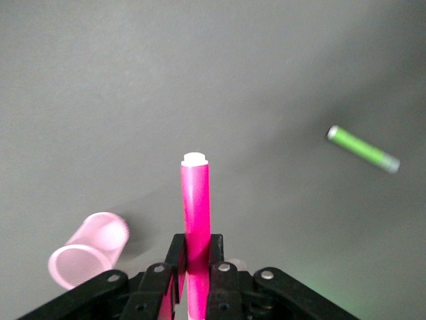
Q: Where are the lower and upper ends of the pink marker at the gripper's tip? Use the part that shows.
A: (200, 319) and (195, 152)
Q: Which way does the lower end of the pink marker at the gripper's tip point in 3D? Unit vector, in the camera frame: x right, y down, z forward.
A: x=0.01, y=0.98, z=0.21
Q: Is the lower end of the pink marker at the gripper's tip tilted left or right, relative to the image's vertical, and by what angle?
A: right by 2 deg
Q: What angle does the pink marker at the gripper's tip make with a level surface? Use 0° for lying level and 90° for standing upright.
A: 8 deg
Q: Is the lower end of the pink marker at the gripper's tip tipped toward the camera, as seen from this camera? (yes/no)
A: no
